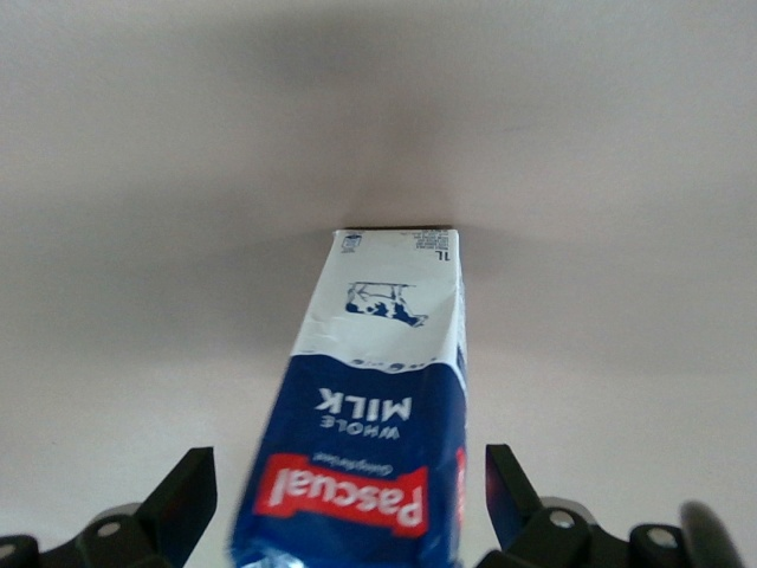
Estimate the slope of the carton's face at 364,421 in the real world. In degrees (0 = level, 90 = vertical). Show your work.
Normal (right, down, forward): [-0.03, -0.79, -0.62]
Up: [-0.10, 0.55, -0.83]
Result: 85 deg
